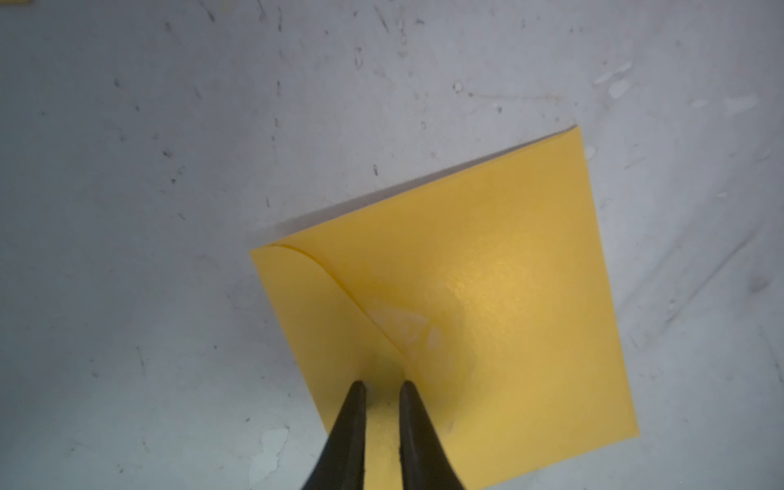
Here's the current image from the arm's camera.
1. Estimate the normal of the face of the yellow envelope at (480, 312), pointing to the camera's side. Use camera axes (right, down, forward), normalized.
(0.00, 0.21, -0.98)
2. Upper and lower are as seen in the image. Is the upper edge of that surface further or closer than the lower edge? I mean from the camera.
closer
